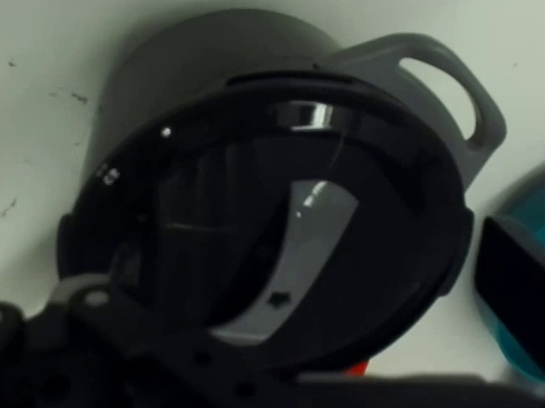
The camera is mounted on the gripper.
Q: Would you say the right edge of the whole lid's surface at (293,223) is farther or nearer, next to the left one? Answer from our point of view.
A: farther
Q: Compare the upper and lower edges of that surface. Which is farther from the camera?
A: the lower edge
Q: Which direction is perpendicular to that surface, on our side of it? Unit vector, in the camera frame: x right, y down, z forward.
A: (0.21, 0.51, -0.84)
